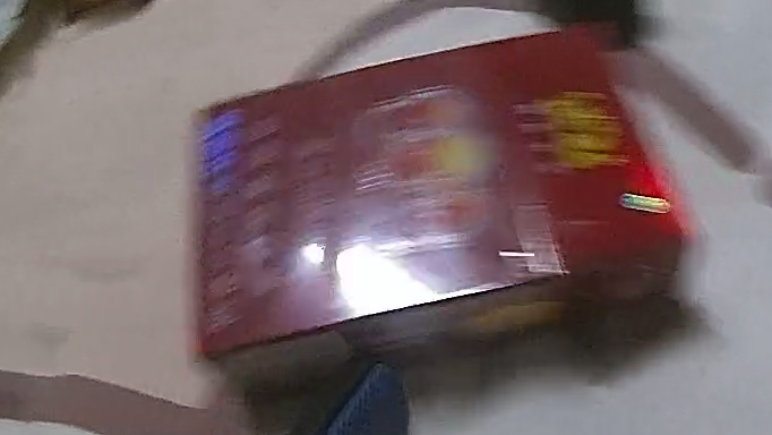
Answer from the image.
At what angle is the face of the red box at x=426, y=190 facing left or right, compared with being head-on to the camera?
left by 13 deg
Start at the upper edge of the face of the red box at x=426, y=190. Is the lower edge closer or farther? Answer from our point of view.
closer
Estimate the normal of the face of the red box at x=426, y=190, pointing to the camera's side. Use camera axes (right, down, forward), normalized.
(-0.25, -0.49, -0.83)
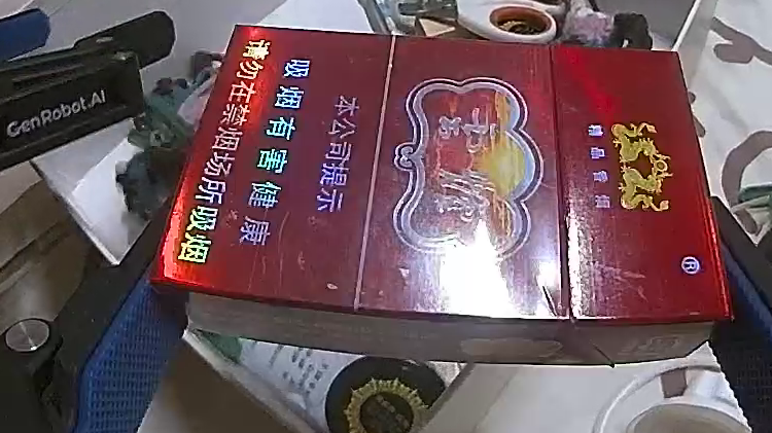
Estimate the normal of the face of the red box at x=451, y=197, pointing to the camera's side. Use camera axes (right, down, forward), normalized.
(-0.05, -0.43, -0.90)
